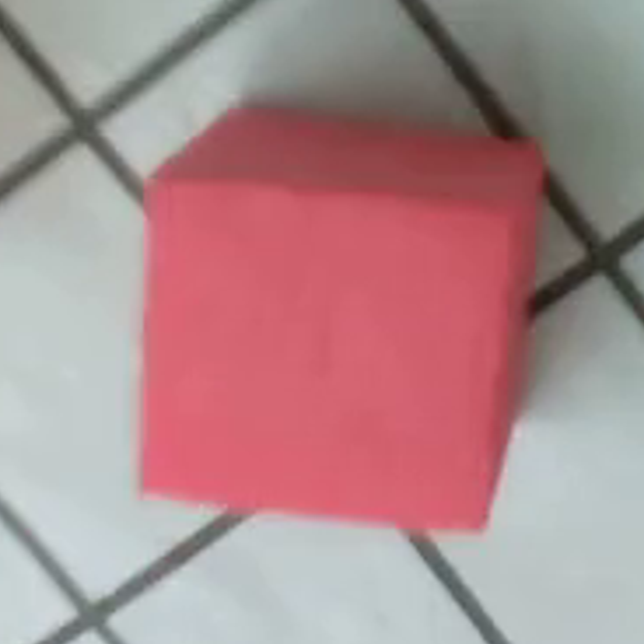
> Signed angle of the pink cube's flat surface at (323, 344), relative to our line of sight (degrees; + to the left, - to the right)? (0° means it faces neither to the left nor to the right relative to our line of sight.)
11
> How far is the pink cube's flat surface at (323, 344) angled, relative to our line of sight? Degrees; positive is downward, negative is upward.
20
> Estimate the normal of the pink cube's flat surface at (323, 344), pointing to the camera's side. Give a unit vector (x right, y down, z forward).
x=-0.18, y=0.33, z=-0.93
